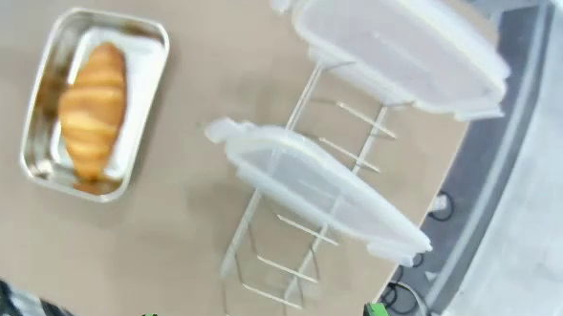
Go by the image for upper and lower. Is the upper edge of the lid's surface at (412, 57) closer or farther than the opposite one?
Closer
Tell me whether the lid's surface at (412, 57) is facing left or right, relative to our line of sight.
Left
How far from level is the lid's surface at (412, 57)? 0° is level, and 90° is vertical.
80°
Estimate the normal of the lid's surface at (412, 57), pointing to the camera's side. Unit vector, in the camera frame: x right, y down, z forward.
[-0.42, 0.90, -0.11]
